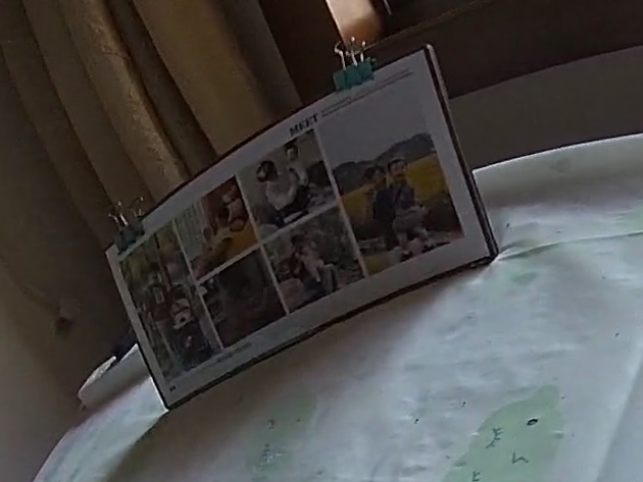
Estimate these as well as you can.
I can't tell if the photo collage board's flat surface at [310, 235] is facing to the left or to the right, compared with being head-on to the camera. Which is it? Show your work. Normal (right, down, forward): x=-0.45, y=0.13, z=-0.88
Result: Left.
